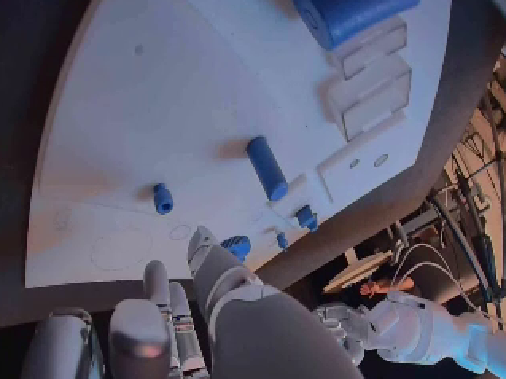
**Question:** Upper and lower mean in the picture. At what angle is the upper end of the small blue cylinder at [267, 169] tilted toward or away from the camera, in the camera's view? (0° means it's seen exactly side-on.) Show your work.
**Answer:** Ends: upper [253, 140]; lower [281, 197]
Axis, lower to upper (right, down, forward): x=-0.40, y=-0.74, z=0.54
Result: Away from the camera by 35 deg

